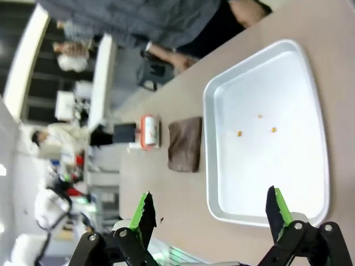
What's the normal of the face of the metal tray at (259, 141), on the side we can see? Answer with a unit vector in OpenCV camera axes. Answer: x=-0.83, y=-0.10, z=-0.54
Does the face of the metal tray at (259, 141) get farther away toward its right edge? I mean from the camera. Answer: no
